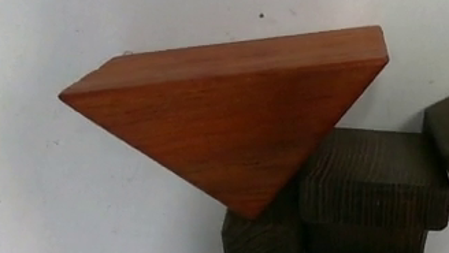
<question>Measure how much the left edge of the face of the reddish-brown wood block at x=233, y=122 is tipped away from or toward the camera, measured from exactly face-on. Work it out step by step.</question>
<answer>Normal (right, down, forward): x=-0.14, y=0.40, z=-0.91
Result: Away from the camera by 8 deg.</answer>
